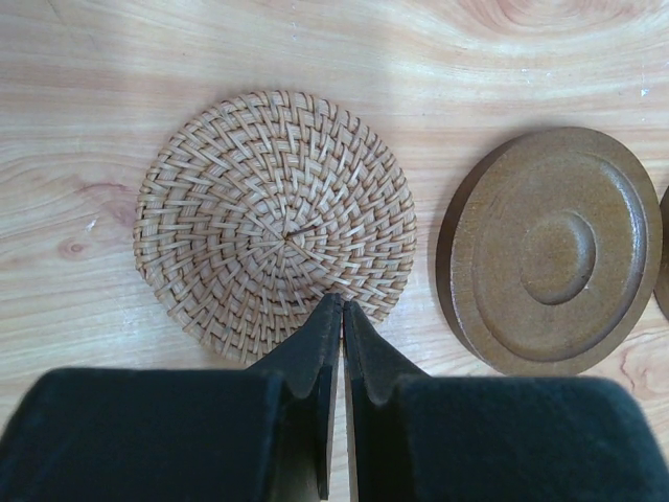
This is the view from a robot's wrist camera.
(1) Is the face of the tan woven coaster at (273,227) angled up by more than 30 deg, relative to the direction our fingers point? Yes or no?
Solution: Yes
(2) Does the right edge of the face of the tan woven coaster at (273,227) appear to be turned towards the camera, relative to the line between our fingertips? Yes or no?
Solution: No
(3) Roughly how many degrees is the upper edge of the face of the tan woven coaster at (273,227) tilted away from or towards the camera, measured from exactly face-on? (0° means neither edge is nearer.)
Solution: 3 deg towards
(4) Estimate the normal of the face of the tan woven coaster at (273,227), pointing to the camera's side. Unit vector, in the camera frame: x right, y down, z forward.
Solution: (0.25, 0.12, -0.96)
